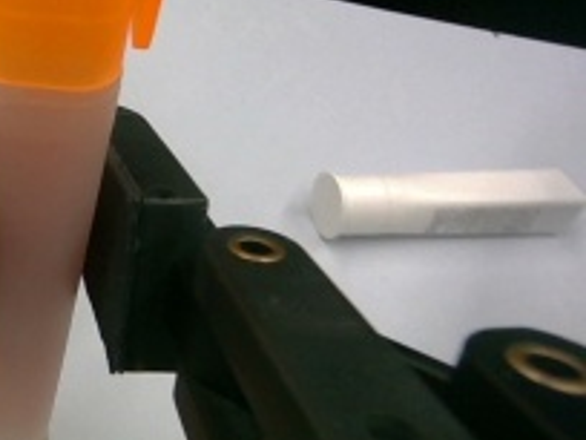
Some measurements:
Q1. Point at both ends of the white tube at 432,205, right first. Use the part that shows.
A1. 585,204 and 311,205

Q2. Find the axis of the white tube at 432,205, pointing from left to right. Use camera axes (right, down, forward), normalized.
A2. x=0.92, y=-0.01, z=0.40

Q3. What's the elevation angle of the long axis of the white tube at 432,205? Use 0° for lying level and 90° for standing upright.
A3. 3 degrees.

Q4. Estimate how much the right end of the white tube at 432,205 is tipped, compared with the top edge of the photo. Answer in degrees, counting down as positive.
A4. 0

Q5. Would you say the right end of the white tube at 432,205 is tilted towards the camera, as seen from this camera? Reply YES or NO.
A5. NO

